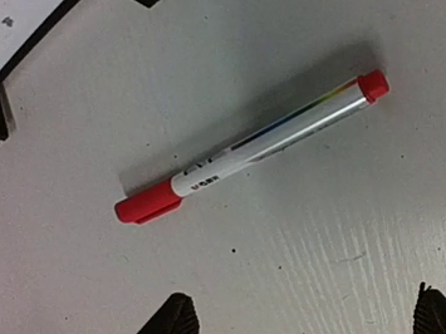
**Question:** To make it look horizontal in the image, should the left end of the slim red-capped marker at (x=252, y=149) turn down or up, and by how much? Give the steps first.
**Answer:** Ends: left (x=118, y=219); right (x=386, y=78)
Result: turn it 28 degrees up

